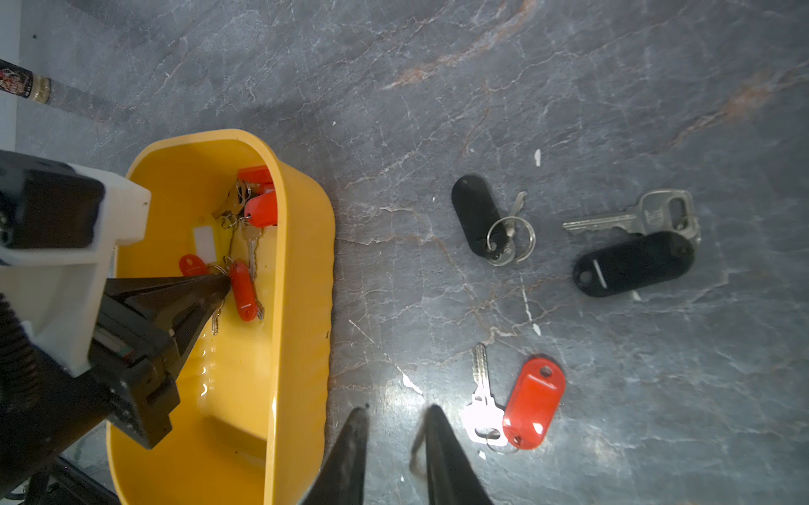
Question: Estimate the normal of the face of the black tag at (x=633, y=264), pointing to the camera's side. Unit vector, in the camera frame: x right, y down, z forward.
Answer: [-0.44, -0.02, -0.90]

